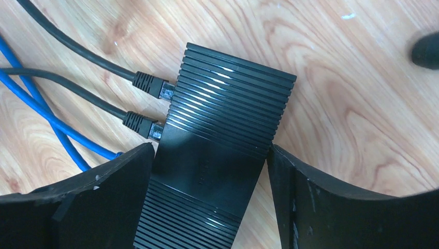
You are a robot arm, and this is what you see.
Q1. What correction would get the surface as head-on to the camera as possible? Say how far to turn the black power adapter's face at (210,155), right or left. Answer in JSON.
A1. {"turn": "right", "degrees": 12}

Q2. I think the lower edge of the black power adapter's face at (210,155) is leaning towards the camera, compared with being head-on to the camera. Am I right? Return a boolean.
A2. false

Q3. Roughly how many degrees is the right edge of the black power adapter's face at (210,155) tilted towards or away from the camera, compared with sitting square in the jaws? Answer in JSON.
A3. {"direction": "towards", "degrees": 9}

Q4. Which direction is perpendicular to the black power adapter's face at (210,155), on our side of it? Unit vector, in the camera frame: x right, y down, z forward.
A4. (-0.17, 0.10, -0.98)

